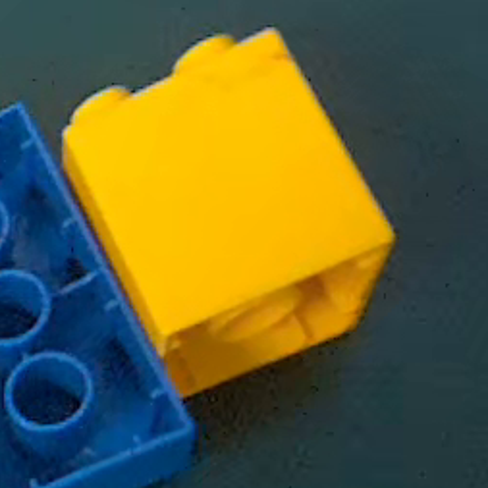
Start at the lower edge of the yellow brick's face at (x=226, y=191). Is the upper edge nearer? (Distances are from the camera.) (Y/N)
N
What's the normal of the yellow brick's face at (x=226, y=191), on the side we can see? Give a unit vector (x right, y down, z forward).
x=0.06, y=-0.43, z=-0.90
